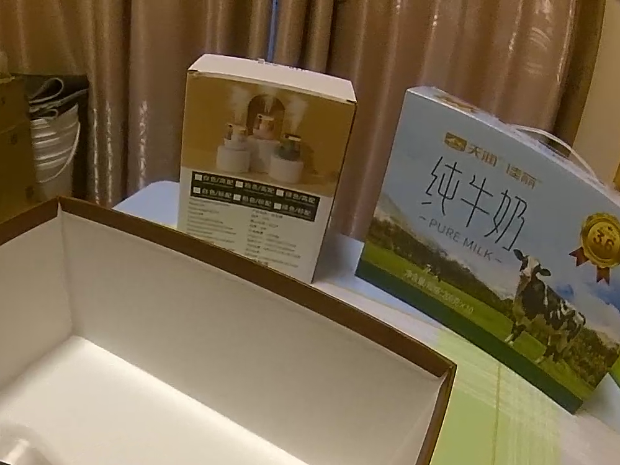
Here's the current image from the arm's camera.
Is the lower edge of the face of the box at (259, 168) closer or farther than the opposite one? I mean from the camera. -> farther
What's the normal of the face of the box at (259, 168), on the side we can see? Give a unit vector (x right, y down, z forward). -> [-0.03, 0.44, -0.90]
